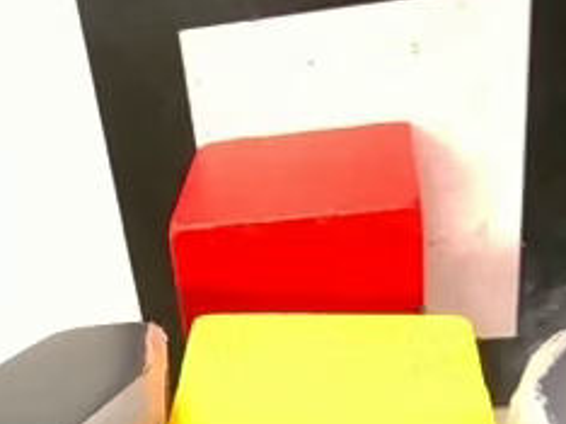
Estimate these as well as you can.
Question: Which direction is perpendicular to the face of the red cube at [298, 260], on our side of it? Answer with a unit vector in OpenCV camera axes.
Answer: x=-0.06, y=0.36, z=-0.93

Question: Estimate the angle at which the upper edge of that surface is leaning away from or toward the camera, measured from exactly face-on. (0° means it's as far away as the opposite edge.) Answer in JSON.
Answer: {"direction": "toward", "degrees": 24}

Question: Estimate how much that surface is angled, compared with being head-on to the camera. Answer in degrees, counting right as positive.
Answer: -3

